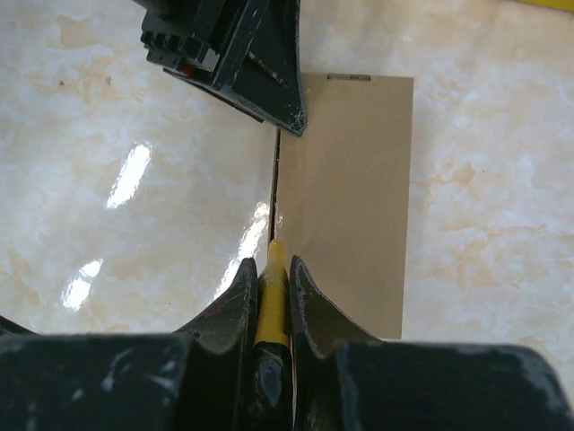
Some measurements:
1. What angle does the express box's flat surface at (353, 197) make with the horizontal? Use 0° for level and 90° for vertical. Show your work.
Normal (right, down, forward): x=-0.03, y=-0.03, z=-1.00
Up: x=-0.01, y=-0.02, z=-1.00
Result: 1°
